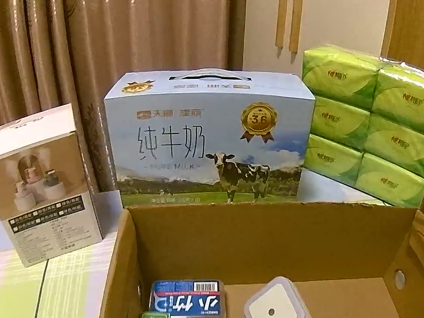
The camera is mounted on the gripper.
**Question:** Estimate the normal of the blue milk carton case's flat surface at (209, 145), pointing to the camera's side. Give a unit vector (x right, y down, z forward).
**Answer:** [0.00, 0.47, -0.88]

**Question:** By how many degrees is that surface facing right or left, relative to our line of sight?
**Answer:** 0 deg

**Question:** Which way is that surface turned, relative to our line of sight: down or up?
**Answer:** Down

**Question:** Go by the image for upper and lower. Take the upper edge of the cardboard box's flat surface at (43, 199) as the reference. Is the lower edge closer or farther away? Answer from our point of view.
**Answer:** Farther away

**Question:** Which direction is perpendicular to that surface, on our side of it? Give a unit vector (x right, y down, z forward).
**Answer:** [0.41, 0.45, -0.80]

